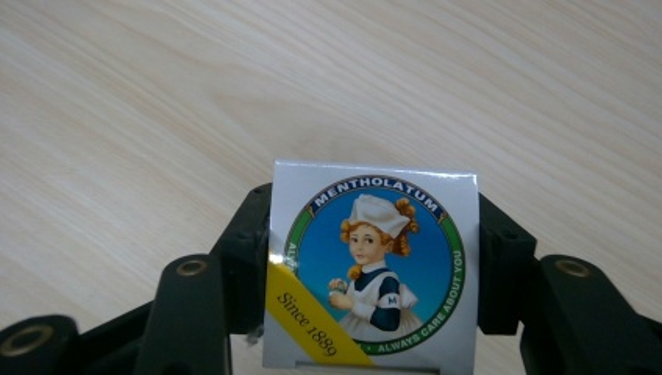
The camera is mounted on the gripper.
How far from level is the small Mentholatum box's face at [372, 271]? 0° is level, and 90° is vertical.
3 degrees
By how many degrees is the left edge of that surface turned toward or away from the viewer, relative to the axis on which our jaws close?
0 degrees
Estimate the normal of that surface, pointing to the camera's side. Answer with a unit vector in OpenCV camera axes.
x=0.01, y=-0.14, z=-0.99
